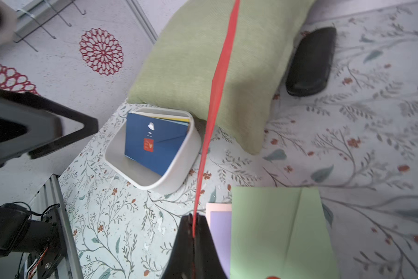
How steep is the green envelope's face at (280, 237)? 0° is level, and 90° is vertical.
0 deg
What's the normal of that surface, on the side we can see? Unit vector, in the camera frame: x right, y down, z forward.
x=-0.39, y=-0.55, z=-0.74
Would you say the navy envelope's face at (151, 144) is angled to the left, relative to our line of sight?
yes
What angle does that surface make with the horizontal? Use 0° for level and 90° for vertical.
34 deg
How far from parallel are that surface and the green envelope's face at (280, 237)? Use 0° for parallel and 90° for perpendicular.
34 deg
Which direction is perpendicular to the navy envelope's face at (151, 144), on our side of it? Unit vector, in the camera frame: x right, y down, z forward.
x=-0.54, y=0.00, z=-0.84
